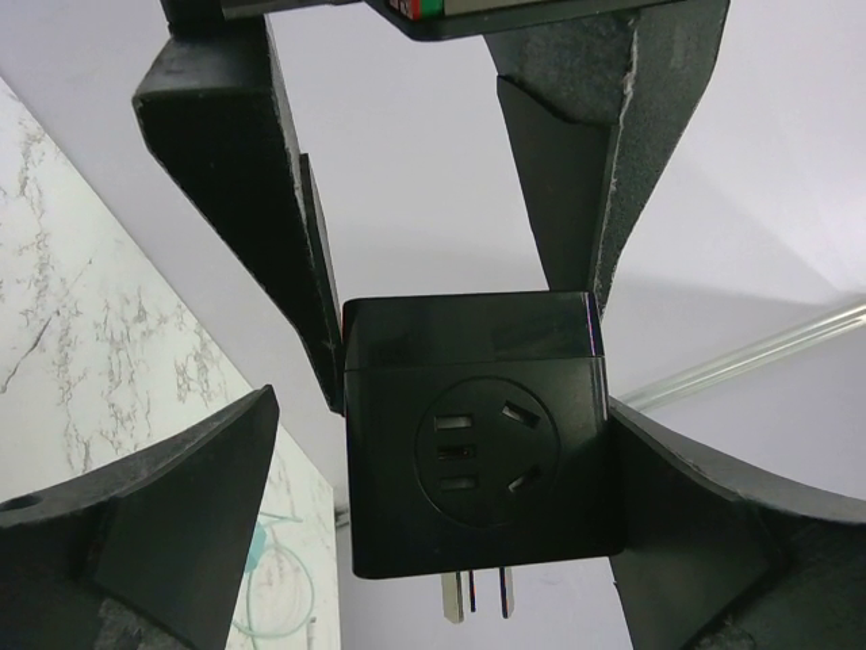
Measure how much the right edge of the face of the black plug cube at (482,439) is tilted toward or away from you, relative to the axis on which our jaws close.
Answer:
6 degrees away
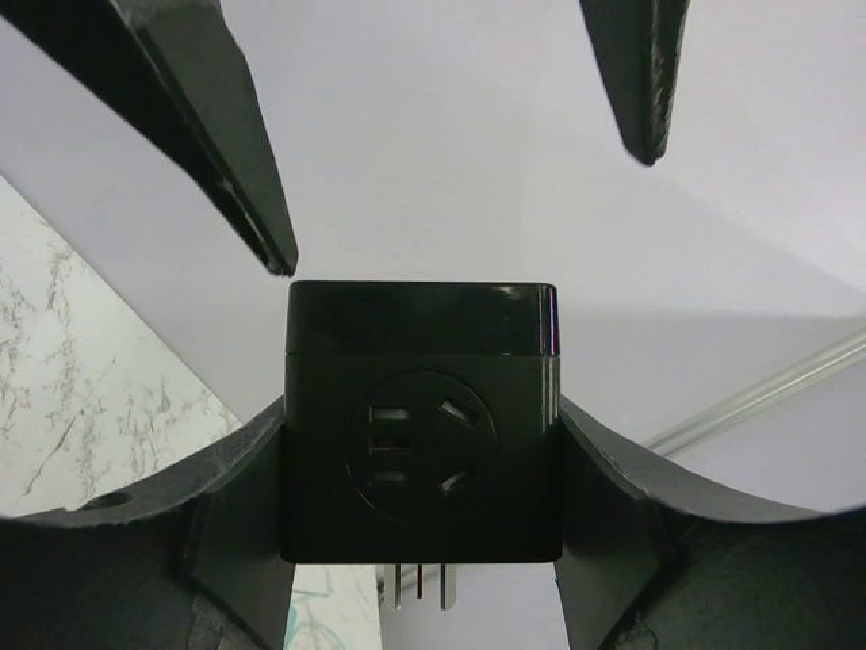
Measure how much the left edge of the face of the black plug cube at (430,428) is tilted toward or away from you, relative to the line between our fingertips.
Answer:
3 degrees toward
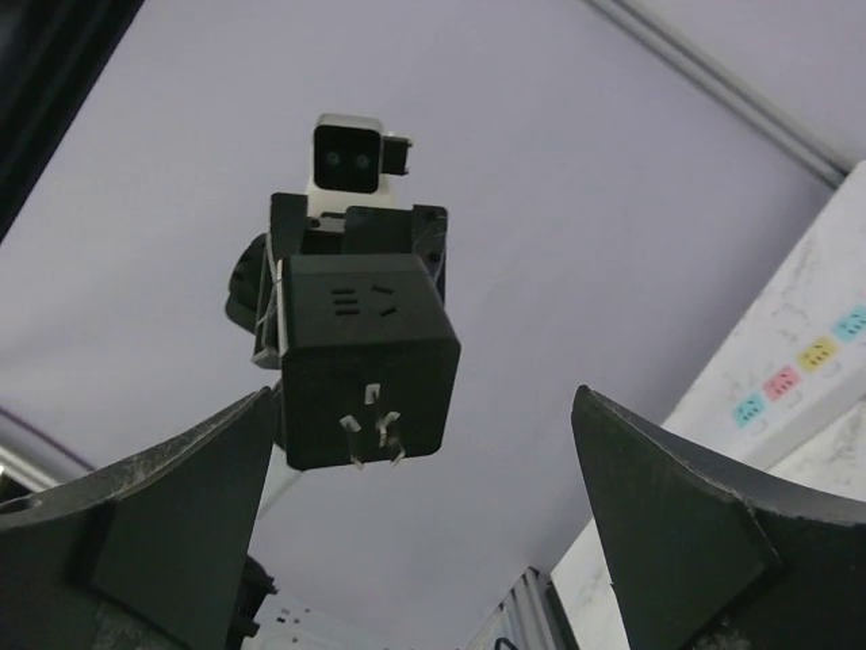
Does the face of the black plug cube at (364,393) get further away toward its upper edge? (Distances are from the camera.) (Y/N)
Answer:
N
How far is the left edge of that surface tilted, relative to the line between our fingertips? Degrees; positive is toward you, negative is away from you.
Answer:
12
